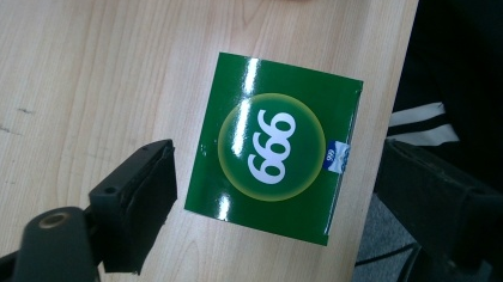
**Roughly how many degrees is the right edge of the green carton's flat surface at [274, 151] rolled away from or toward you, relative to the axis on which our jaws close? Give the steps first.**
Normal (right, down, forward): x=-0.06, y=0.00, z=-1.00
Line between the fingertips: x=1.00, y=0.00, z=0.01
Result: 4 degrees toward.

